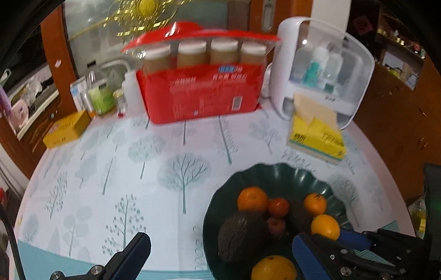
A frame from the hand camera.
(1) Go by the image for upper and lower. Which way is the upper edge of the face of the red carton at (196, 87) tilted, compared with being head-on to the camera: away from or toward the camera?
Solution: toward the camera
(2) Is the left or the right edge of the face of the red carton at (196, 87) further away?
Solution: the right edge
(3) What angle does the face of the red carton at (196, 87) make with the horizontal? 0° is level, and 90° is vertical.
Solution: 83°
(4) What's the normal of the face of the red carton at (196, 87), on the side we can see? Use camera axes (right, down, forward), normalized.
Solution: (0.26, 0.72, -0.64)
